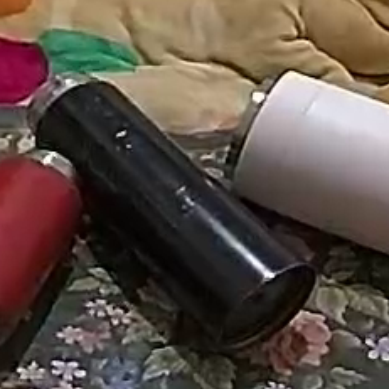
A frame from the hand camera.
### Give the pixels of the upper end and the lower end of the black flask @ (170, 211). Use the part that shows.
(63, 90) and (279, 329)

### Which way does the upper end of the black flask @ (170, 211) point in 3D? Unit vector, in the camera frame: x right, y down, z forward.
[-0.57, -0.63, 0.52]

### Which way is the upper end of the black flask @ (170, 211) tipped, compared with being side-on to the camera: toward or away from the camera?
Away

